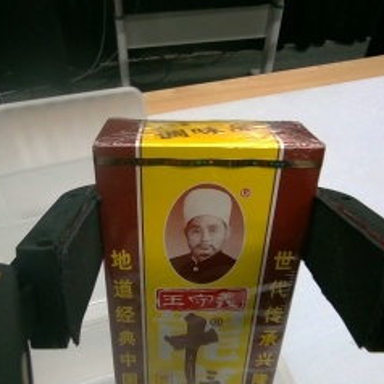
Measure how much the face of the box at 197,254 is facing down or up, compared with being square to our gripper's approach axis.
5 deg down
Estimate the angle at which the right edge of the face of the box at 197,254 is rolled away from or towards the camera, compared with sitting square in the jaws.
0 deg
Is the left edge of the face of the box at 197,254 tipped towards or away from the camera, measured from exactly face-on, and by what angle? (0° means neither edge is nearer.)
4 deg towards
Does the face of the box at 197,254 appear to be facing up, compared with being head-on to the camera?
no
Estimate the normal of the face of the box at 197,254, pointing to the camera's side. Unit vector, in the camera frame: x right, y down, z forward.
x=0.05, y=0.39, z=-0.92
